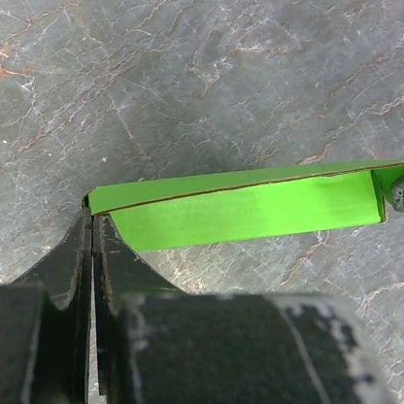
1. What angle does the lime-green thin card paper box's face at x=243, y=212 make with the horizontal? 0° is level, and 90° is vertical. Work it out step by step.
Normal (right, down, forward): x=0.34, y=0.41, z=-0.84
Up: x=0.33, y=-0.11, z=-0.94
Result: 31 degrees.
